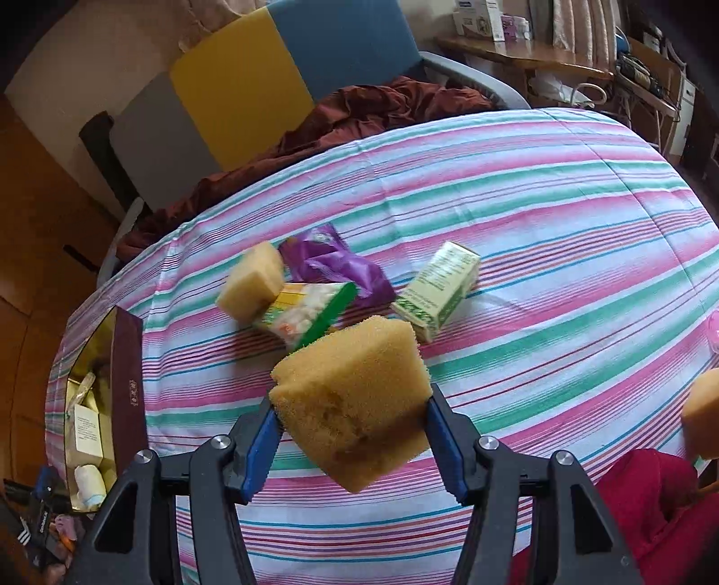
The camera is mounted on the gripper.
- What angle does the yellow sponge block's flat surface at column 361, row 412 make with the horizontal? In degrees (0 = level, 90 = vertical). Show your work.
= Normal (right, down, forward): [0.20, 0.14, -0.97]
Up: [-0.27, -0.51, -0.82]
Result: 48°
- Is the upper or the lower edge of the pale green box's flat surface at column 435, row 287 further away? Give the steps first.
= Normal (right, down, forward): [-0.29, -0.52, -0.80]
Result: upper
